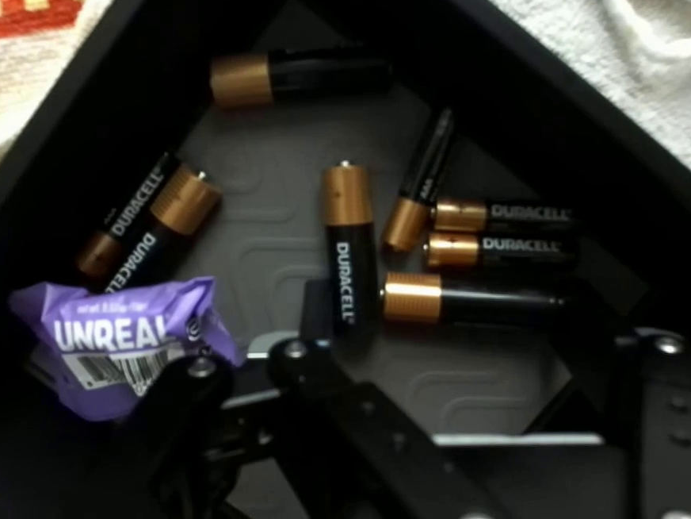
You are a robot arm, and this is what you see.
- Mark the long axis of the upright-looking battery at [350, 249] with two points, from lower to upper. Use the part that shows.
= [356, 337] and [344, 161]
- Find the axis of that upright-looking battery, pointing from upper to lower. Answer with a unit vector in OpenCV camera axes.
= x=0.07, y=0.99, z=0.14
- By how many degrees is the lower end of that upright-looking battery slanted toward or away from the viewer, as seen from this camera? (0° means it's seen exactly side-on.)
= 7 degrees away
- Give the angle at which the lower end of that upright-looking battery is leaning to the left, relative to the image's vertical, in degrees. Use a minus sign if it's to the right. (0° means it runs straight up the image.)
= -4
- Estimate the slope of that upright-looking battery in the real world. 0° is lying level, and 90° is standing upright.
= 3 degrees
